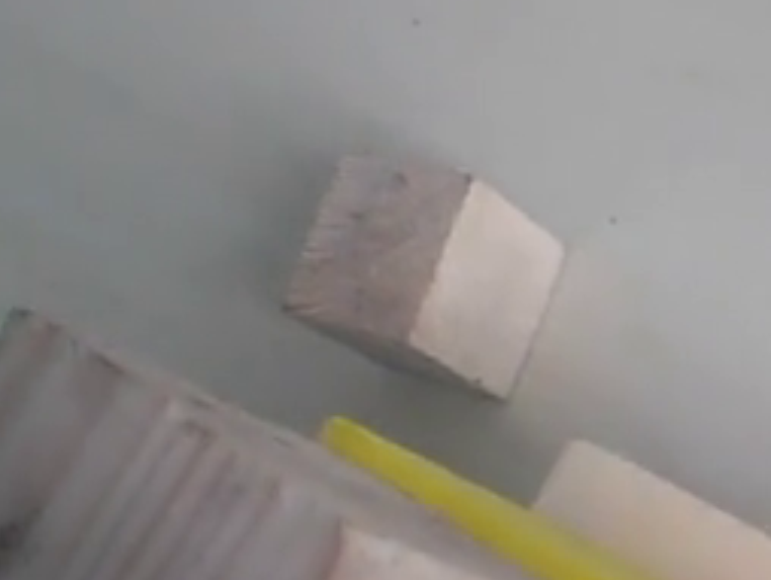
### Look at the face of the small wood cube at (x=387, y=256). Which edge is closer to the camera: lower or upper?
lower

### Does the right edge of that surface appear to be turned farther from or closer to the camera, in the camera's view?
closer

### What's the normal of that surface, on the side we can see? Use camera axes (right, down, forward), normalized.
(-0.59, -0.36, -0.73)

